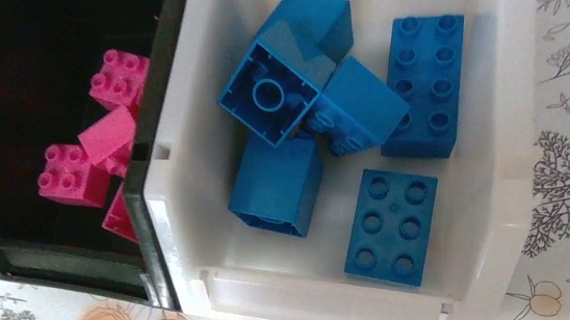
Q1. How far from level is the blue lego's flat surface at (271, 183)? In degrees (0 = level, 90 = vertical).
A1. 2°

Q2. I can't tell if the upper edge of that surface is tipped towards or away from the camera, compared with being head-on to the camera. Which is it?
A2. away

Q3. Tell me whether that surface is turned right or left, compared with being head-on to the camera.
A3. left

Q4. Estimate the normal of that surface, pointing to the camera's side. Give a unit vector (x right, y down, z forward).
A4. (-0.21, -0.36, -0.91)

